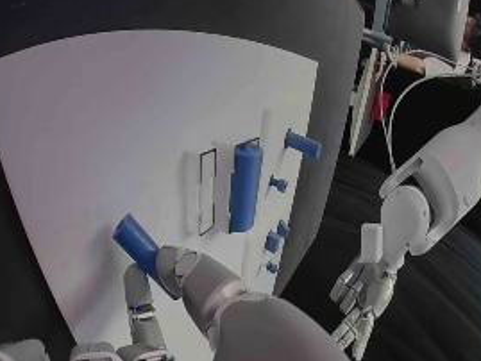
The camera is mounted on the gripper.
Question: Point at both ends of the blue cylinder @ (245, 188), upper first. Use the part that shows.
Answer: (249, 142) and (239, 233)

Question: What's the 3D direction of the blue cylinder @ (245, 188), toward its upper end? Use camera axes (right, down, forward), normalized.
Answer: x=0.12, y=-0.92, z=-0.37

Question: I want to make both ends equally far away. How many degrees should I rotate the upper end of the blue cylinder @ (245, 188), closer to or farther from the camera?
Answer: Turn it farther from the camera by 24 degrees

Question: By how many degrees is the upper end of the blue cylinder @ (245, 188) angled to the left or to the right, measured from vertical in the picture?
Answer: Right by 6 degrees

